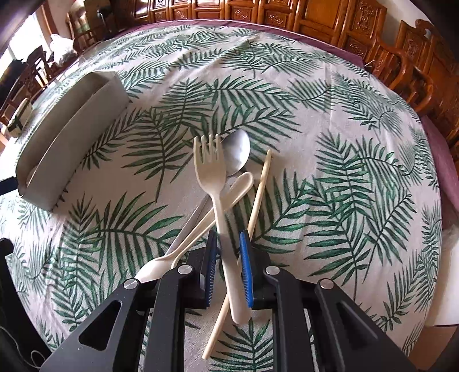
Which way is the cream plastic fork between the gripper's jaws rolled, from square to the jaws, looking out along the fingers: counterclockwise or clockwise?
counterclockwise
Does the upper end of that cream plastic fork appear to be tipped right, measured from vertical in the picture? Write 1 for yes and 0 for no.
0
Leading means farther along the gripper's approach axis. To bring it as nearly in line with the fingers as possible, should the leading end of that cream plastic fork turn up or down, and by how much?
turn it 56° down
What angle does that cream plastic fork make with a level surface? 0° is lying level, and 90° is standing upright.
2°
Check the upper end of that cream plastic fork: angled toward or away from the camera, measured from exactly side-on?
away
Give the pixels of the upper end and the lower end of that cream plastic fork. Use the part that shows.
<204, 135> and <243, 323>
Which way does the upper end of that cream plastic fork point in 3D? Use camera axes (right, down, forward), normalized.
(-0.20, -0.91, 0.36)
